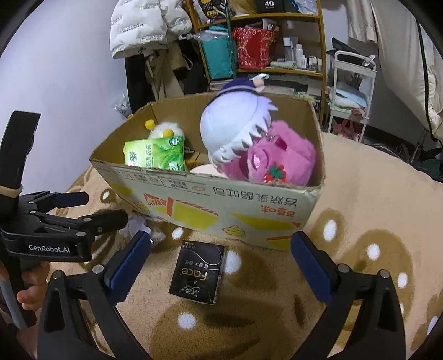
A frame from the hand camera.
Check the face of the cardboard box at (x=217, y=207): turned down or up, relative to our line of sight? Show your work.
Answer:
Normal (right, down, forward): (-0.31, 0.75, -0.59)
Result: down
